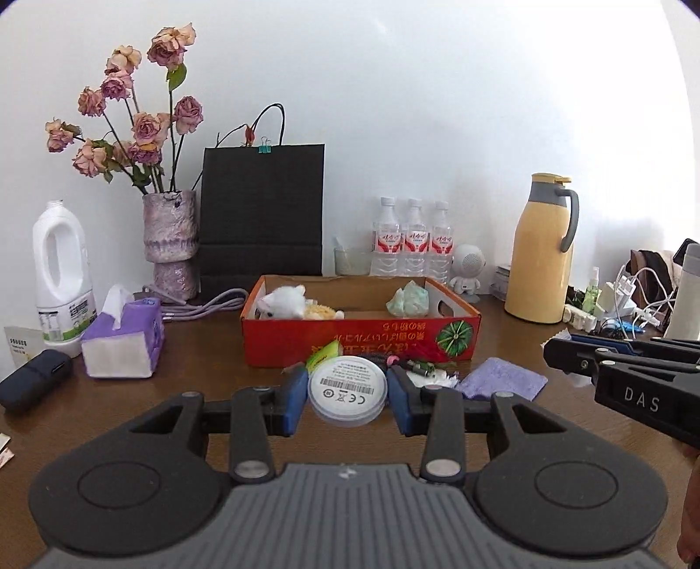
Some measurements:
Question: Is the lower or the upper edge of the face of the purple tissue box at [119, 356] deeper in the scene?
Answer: Lower

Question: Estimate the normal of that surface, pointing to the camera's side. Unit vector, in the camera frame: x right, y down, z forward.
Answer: (0.38, 0.26, -0.89)

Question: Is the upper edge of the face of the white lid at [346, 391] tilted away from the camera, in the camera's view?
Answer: Yes

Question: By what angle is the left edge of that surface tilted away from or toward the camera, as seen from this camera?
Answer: 2° away

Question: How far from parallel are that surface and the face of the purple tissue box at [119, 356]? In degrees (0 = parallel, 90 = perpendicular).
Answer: 66°

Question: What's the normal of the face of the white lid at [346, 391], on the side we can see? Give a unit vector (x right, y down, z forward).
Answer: (-0.02, -0.73, -0.69)

